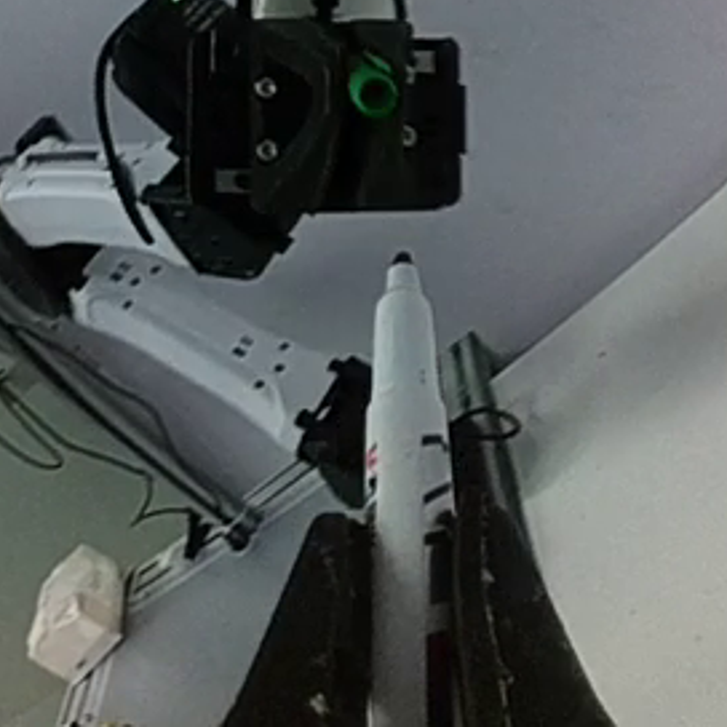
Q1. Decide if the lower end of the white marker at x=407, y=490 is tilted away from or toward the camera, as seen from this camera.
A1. Toward

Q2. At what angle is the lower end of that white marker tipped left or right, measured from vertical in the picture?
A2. 0 deg

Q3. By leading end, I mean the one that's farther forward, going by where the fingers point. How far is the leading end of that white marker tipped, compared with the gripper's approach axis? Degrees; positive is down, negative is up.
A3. 4

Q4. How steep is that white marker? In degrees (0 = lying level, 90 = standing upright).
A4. 5 deg

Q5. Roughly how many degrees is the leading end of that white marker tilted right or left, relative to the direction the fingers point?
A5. 0 deg

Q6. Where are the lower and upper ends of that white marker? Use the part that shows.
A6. x=407, y=725 and x=406, y=255

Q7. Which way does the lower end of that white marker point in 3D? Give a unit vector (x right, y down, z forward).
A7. x=-0.04, y=0.64, z=-0.77

